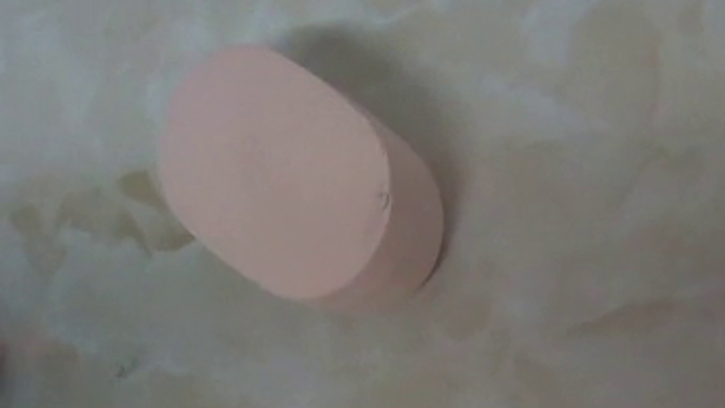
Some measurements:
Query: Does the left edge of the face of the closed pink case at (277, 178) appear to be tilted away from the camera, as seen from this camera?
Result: Yep.
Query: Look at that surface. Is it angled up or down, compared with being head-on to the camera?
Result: Up.
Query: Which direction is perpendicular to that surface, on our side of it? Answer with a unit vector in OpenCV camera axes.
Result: (-0.59, -0.25, -0.77)
